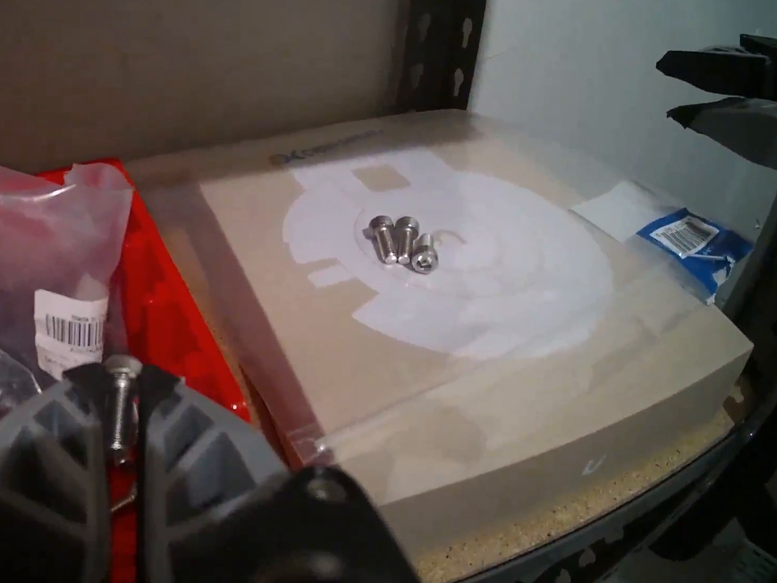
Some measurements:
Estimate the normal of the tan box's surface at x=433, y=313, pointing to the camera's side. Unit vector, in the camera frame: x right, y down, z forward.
x=0.17, y=-0.76, z=-0.63

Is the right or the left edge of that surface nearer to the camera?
The left edge

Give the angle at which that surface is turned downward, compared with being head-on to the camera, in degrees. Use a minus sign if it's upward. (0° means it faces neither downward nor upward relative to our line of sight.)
-49

